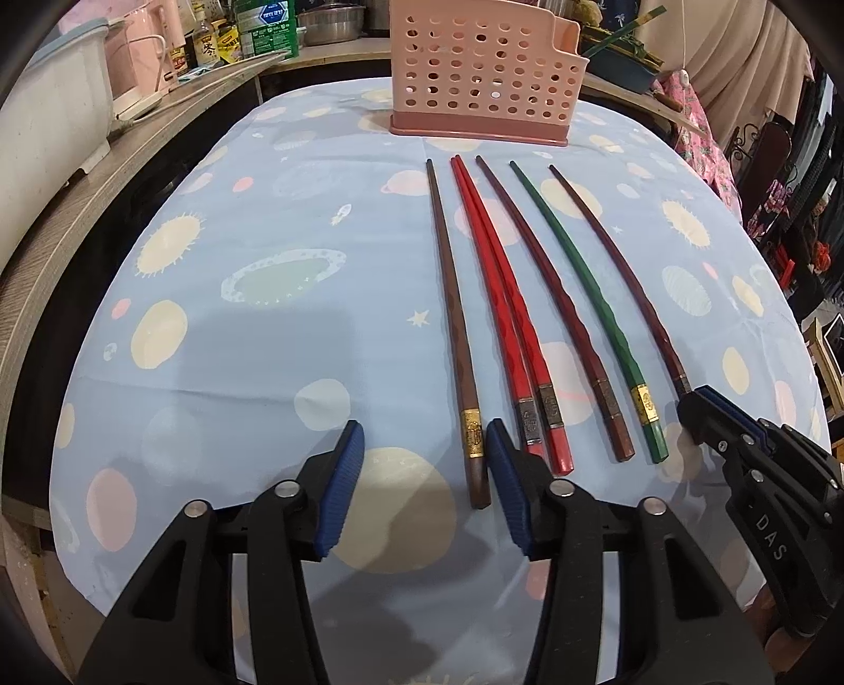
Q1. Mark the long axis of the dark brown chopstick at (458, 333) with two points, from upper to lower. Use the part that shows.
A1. (428, 159) and (480, 509)

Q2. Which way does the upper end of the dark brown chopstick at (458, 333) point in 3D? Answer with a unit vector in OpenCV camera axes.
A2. (-0.07, -0.86, 0.51)

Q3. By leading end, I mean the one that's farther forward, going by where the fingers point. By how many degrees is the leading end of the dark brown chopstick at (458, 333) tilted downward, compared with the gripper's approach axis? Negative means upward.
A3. -44

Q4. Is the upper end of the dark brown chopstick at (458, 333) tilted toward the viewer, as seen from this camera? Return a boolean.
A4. False

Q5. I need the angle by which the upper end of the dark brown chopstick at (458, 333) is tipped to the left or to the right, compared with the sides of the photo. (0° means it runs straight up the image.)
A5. 8 degrees to the left.

